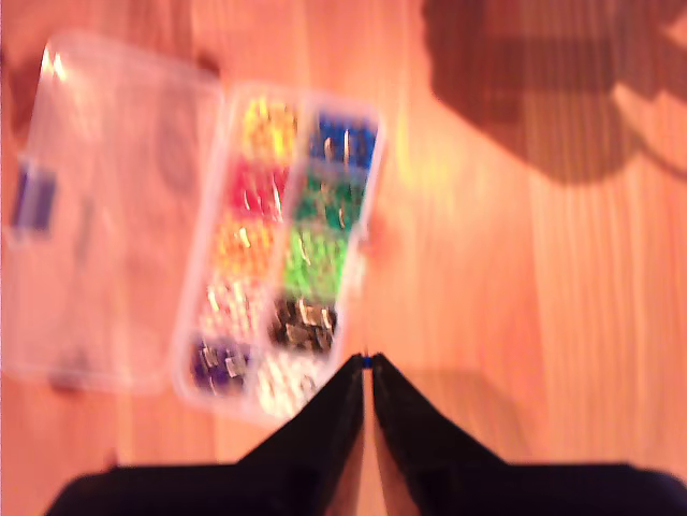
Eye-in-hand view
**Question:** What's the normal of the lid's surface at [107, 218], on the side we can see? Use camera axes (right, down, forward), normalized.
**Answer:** [-0.17, -0.02, -0.99]

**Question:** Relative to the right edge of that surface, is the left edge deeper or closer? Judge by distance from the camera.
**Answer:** deeper

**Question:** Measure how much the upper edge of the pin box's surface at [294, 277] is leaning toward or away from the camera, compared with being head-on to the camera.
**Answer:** 0°

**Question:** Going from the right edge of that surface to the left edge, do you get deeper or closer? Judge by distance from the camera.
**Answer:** deeper

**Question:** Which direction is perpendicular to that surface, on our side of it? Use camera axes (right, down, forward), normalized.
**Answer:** [-0.25, -0.04, -0.97]

